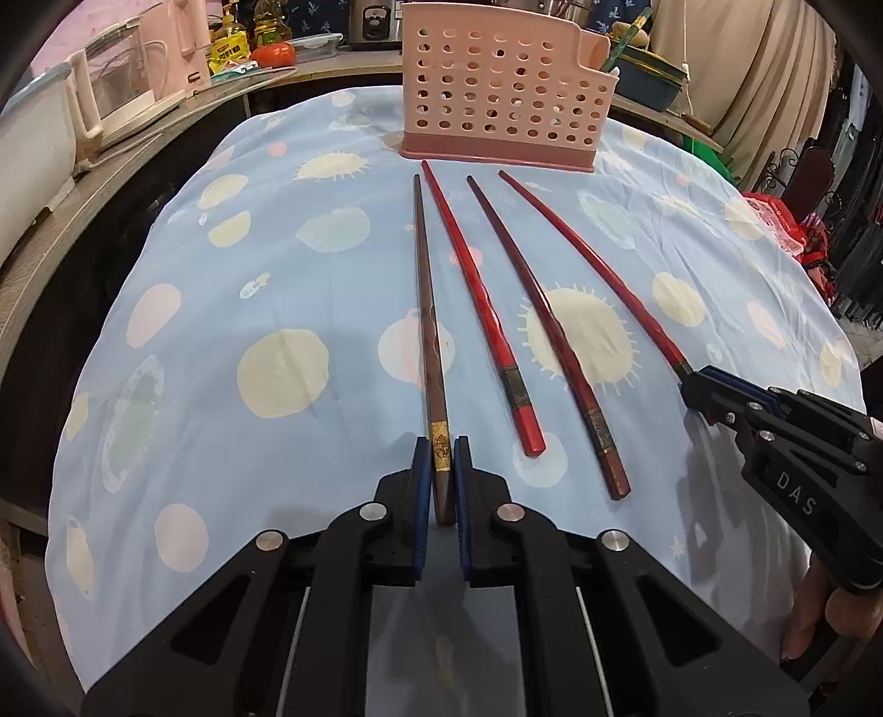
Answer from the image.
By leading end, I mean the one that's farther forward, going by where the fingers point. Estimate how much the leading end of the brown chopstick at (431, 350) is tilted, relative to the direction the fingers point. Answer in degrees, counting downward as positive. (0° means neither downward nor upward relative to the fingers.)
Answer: -42
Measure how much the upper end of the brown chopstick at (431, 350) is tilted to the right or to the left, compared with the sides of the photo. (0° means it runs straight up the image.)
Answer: to the left by 5 degrees
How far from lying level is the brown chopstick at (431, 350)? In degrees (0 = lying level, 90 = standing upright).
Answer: 1 degree
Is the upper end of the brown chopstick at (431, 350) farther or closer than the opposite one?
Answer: farther
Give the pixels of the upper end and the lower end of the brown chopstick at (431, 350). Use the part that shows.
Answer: (416, 174) and (448, 525)
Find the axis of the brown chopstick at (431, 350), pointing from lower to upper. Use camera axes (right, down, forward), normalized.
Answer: x=-0.09, y=-0.84, z=0.54
